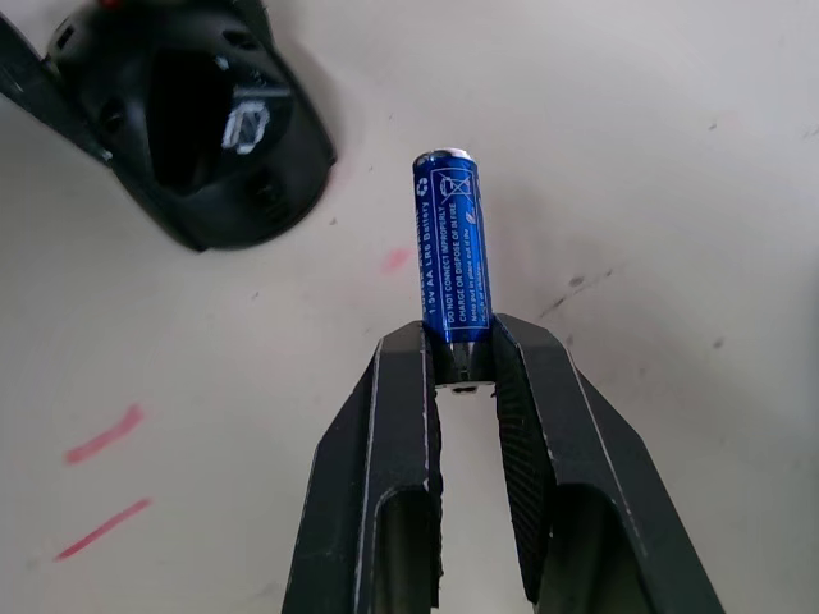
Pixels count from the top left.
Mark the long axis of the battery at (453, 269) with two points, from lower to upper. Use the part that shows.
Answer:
(466, 387) and (440, 149)
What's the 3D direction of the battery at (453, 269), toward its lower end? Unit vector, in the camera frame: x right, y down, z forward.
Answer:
[0.08, 0.96, -0.27]
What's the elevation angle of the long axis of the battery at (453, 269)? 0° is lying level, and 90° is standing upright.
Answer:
6°
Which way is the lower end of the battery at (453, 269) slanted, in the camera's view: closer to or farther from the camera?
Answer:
closer
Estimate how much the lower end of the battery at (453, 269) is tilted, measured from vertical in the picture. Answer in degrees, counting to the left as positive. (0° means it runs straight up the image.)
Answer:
-6
